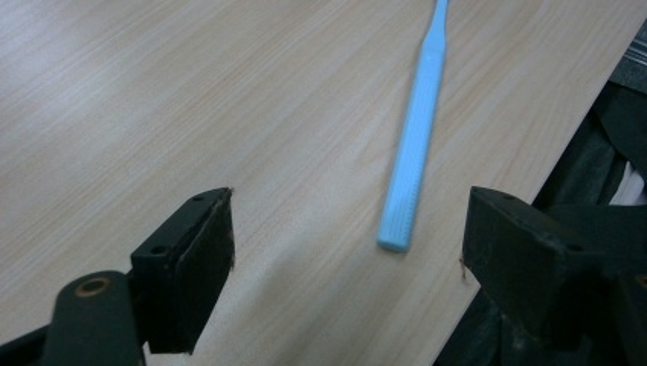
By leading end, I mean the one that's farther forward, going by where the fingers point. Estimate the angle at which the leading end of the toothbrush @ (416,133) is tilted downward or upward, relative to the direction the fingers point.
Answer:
up by 49 degrees
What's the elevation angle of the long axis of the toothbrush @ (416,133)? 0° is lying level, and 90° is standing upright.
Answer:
1 degree
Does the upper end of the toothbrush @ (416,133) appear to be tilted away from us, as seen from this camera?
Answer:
yes
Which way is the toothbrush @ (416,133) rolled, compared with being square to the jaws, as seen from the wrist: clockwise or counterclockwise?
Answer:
CW
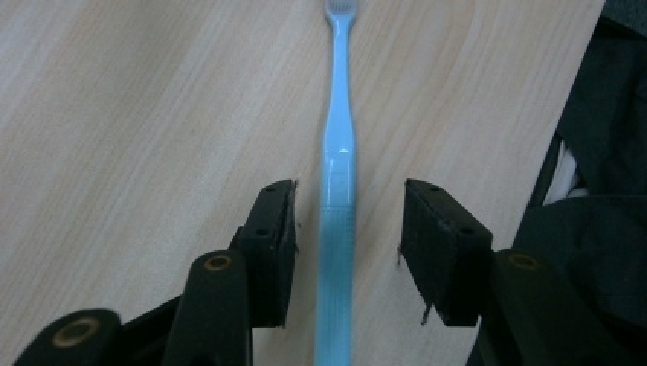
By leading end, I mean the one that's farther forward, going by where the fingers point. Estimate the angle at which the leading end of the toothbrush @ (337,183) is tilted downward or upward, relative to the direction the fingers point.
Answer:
up by 65 degrees
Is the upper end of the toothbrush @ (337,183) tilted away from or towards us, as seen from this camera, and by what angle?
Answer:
away by 10 degrees
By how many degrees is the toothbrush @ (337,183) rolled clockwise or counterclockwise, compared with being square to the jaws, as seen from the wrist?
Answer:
CW by 2 degrees
